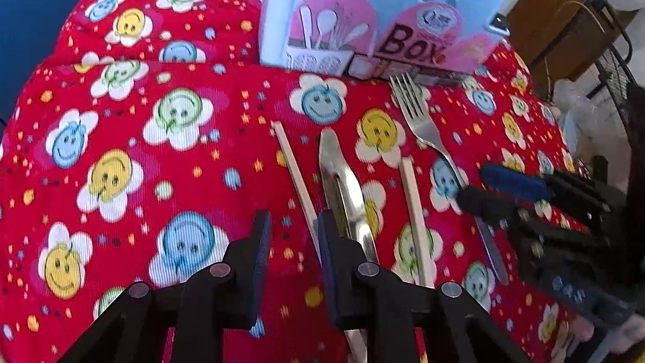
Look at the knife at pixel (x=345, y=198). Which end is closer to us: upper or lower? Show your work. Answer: Ends: upper (x=318, y=130); lower (x=371, y=265)
Axis, lower to upper (right, down, forward): x=-0.34, y=-0.91, z=0.23
Result: the lower end
